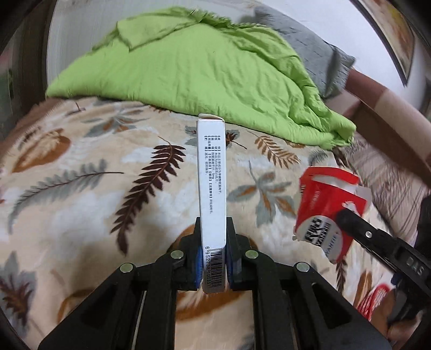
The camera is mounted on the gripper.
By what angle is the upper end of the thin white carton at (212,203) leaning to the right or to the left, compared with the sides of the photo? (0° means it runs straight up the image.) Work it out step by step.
Ends: upper (211,113); lower (215,293)
Result: left by 1 degree

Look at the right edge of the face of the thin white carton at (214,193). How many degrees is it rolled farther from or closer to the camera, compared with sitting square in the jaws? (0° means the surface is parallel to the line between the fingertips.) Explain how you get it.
Normal (right, down, forward): (0.19, 0.11, -0.98)
Line between the fingertips: (1.00, 0.01, 0.02)
Result: farther by 10 degrees

